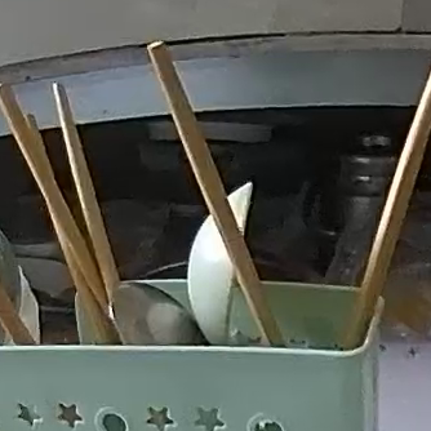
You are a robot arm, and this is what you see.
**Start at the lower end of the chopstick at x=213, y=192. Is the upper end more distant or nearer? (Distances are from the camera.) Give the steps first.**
Ends: upper x=154, y=42; lower x=275, y=343
Axis, lower to upper (right, down, forward): (-0.36, -0.85, -0.38)
Result: Nearer

